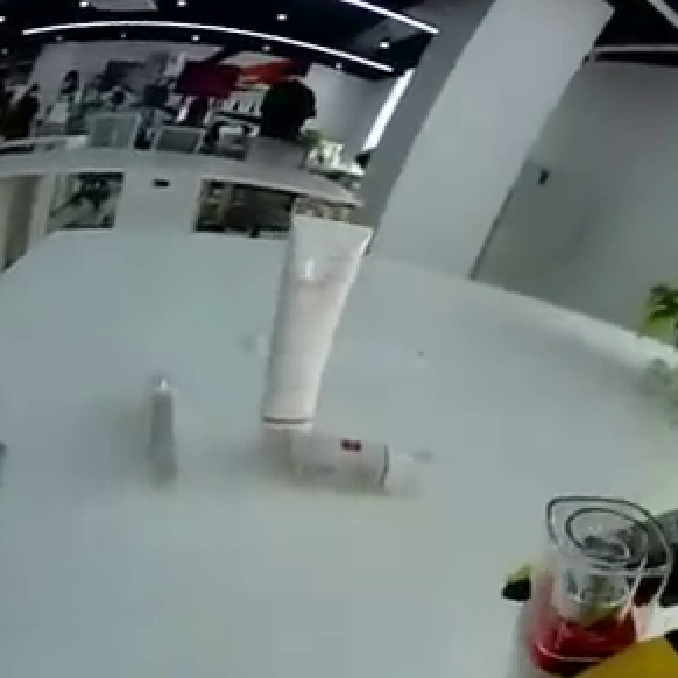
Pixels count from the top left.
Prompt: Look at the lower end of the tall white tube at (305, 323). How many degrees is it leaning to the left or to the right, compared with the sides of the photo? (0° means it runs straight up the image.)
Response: Left by 13°.

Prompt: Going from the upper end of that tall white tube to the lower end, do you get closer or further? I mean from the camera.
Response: Further.

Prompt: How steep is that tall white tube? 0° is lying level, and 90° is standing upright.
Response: 88°.

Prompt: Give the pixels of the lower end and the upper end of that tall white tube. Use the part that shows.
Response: (285, 428) and (333, 220)

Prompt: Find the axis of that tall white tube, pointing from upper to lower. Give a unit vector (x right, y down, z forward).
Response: [-0.21, 0.92, 0.34]

